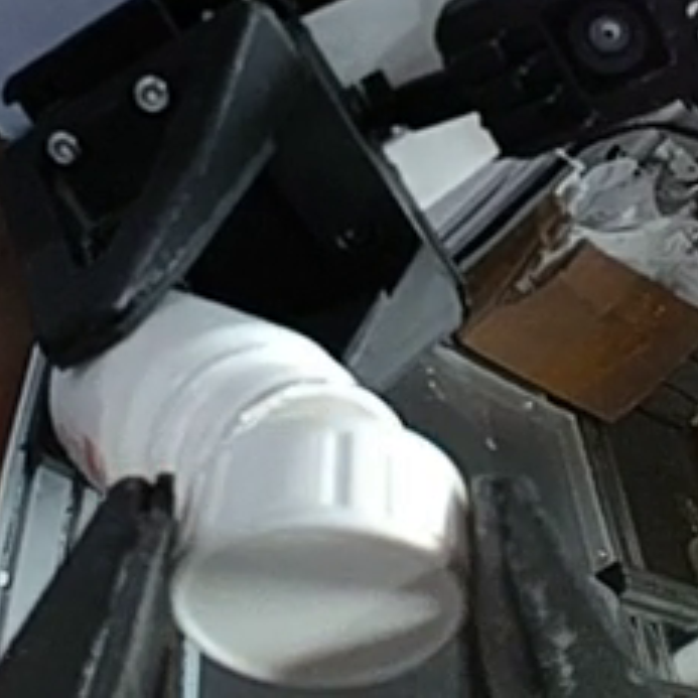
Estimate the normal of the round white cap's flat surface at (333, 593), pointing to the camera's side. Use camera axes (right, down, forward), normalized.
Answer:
[0.00, 0.63, -0.78]
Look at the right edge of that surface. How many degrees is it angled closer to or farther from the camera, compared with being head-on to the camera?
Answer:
Closer by 2 degrees.
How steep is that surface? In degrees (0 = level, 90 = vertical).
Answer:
87 degrees.
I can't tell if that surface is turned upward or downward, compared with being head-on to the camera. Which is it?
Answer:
Down.
